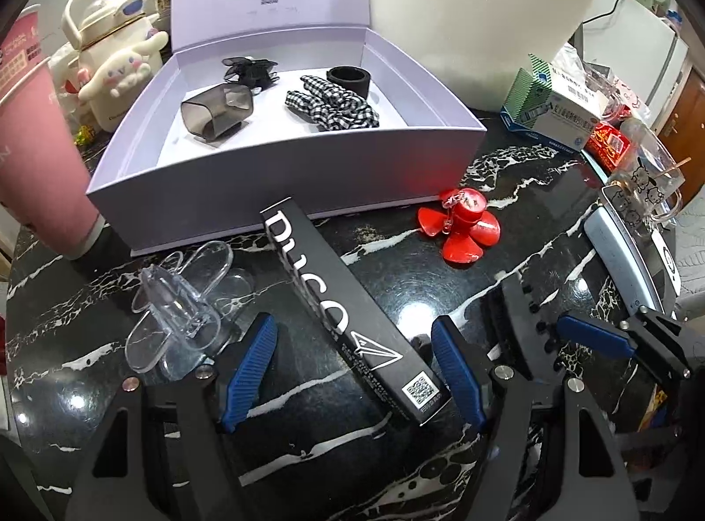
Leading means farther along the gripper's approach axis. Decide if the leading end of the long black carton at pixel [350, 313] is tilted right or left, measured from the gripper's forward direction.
left
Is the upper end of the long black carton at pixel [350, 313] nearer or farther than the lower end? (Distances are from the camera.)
farther
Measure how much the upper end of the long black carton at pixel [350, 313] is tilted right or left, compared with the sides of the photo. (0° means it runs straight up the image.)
38° left
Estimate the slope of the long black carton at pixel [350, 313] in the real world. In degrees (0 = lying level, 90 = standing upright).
0°
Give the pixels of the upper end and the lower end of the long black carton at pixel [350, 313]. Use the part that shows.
[271, 205] and [433, 416]
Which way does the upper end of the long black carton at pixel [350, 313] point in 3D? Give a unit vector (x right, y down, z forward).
x=-0.60, y=-0.73, z=0.34
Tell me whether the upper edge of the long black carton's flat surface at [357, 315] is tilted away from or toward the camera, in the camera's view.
away
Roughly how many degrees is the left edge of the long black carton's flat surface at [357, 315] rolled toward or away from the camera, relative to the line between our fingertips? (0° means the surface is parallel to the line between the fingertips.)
3° toward
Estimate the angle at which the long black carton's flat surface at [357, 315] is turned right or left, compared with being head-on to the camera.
5° right
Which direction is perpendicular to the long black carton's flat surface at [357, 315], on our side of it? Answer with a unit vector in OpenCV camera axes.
x=0.07, y=-0.46, z=-0.88
